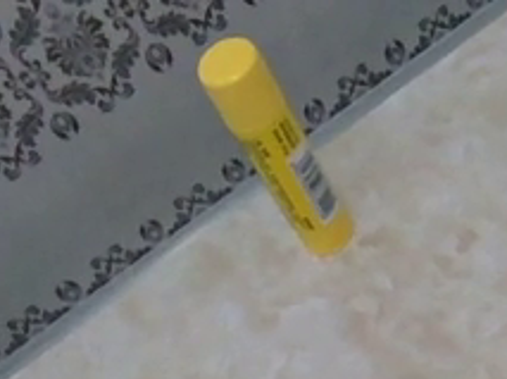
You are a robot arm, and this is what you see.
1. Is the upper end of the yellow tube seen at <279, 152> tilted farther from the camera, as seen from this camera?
nope
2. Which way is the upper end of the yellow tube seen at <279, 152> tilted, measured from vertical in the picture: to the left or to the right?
left
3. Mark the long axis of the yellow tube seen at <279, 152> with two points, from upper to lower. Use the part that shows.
<215, 43> and <337, 251>
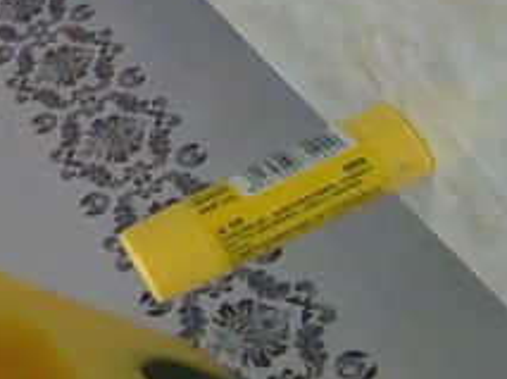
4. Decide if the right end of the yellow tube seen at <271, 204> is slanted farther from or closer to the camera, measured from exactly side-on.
farther
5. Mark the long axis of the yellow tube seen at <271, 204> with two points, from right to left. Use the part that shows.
<413, 130> and <139, 273>
